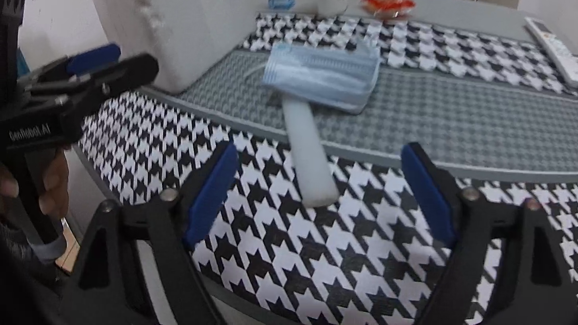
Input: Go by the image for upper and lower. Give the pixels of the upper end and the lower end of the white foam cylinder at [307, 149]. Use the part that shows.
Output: [293, 91] and [322, 206]
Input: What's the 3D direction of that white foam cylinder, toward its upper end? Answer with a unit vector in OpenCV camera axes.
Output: (-0.14, -0.80, 0.58)
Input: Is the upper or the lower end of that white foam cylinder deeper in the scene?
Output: The upper end.
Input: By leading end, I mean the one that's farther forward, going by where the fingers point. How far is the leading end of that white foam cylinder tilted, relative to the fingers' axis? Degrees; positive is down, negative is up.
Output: -21
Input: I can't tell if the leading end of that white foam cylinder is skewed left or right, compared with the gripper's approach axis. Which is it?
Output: Left.
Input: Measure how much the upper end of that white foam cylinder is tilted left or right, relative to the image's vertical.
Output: 14 degrees left.
